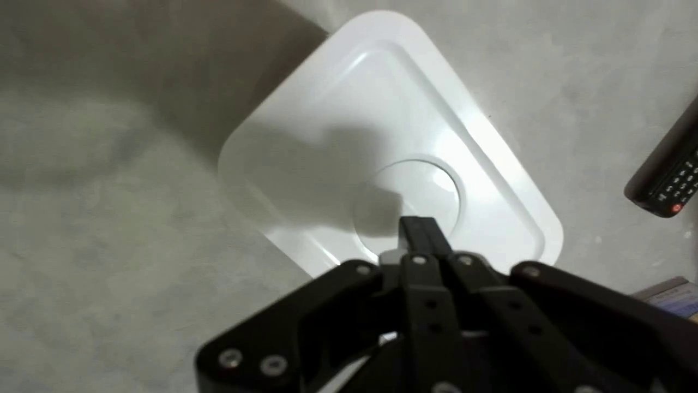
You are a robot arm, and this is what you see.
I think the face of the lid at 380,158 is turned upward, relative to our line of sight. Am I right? no
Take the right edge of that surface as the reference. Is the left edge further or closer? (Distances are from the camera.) closer
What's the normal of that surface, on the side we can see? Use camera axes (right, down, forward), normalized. (0.15, 0.39, -0.91)
